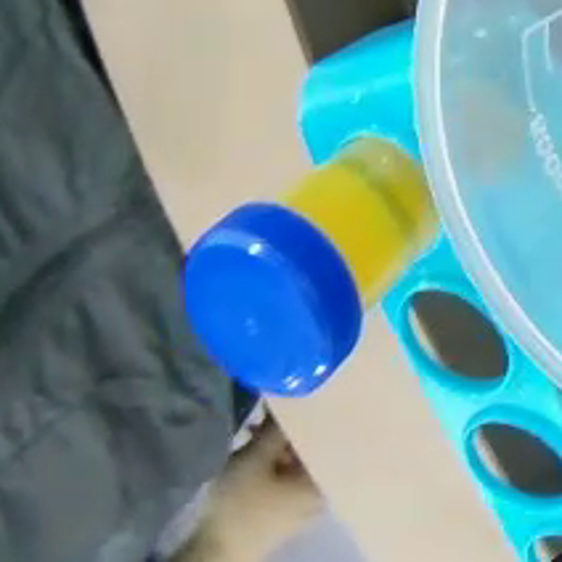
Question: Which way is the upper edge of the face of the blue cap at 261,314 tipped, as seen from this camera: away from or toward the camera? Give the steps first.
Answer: Normal (right, down, forward): [-0.51, 0.42, -0.75]
Result: toward the camera

